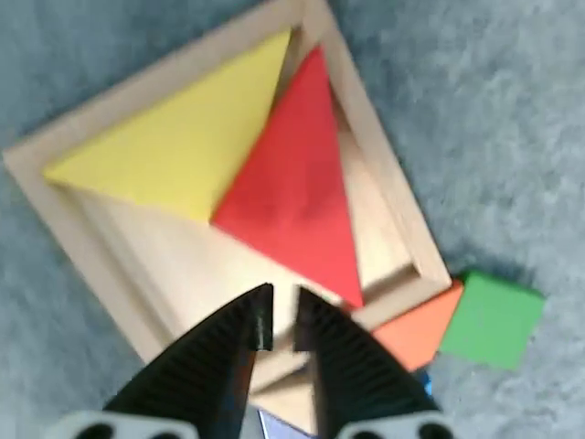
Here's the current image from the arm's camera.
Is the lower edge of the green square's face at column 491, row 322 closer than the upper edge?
nope
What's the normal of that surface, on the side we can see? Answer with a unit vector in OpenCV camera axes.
(0.03, 0.23, -0.97)
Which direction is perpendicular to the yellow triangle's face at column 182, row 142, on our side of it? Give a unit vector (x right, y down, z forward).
(0.04, 0.22, -0.98)
